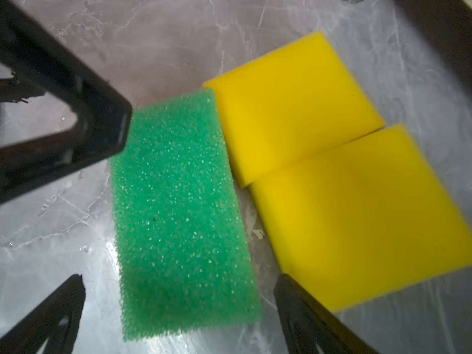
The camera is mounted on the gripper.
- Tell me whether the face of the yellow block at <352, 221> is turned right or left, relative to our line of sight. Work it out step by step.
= Normal (right, down, forward): (0.10, -0.20, -0.97)
Result: Right.
